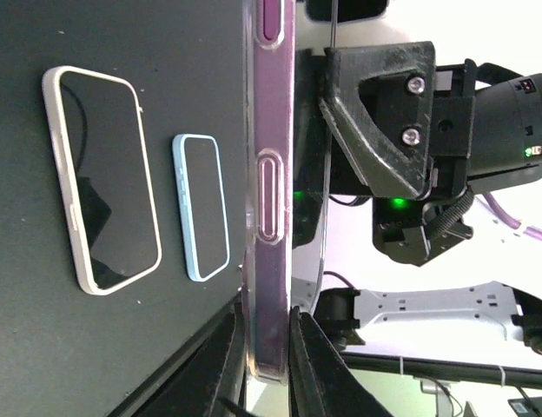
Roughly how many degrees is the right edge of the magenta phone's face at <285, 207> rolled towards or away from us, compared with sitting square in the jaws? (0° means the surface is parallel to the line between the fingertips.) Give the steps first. Normal (right, down, forward): x=-0.15, y=0.22, z=-0.96
Line between the fingertips: x=1.00, y=0.00, z=0.00
Result: 8° towards us
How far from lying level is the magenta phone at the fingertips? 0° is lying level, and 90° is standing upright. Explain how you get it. Ends: upper <272, 0>; lower <266, 382>
Axis, lower to upper (right, down, forward): x=0.02, y=-0.98, z=-0.22
Up: x=0.95, y=-0.05, z=-0.32
Result: 8°
